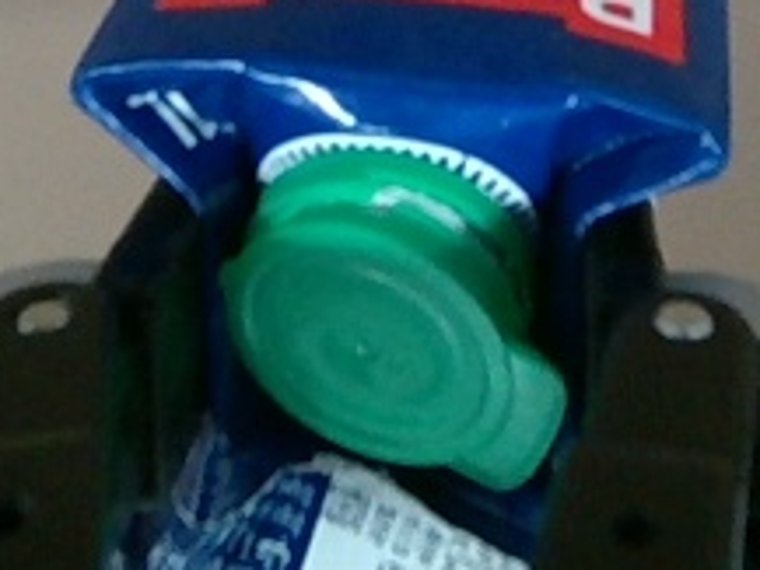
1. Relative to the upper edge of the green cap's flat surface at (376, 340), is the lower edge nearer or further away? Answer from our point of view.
further away
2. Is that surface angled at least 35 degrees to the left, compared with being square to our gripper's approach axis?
no
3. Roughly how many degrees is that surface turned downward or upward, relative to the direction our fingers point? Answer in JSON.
{"direction": "down", "degrees": 15}
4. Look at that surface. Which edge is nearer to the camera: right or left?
right
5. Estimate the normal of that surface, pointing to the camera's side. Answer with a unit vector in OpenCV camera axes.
x=-0.35, y=0.64, z=-0.69
